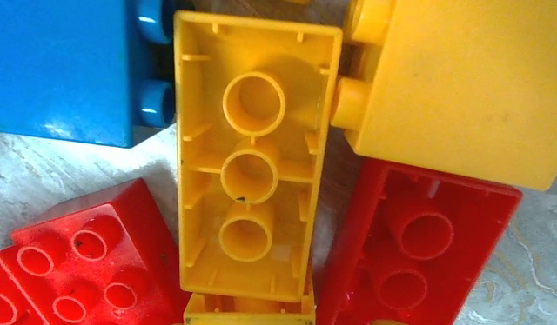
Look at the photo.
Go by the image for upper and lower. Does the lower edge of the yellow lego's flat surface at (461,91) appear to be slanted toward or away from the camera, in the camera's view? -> Away.
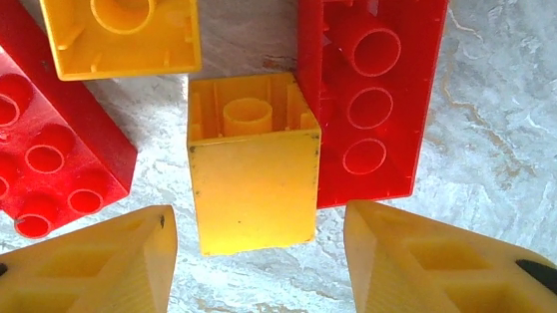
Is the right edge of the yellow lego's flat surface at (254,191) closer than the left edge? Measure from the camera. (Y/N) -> N
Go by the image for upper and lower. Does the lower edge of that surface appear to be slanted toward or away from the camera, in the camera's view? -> Away.
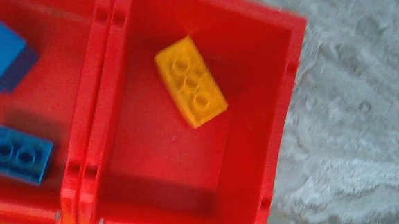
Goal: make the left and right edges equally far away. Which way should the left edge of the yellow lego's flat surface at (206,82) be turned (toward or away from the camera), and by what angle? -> Turn it 12° away from the camera.
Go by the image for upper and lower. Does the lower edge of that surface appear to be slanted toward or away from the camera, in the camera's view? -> Toward.
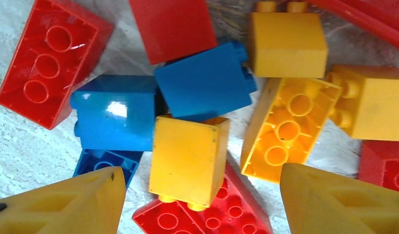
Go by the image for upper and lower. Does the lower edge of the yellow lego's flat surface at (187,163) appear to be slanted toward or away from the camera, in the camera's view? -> Away.
